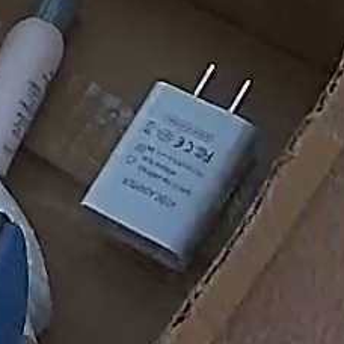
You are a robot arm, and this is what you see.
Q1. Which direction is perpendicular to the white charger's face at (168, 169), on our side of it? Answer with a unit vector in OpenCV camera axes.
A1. (-0.11, -0.38, -0.92)

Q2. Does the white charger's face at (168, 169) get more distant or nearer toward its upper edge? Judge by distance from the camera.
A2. More distant.

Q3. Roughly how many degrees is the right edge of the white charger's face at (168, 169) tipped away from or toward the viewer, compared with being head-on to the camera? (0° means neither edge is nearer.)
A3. Toward by 7°.

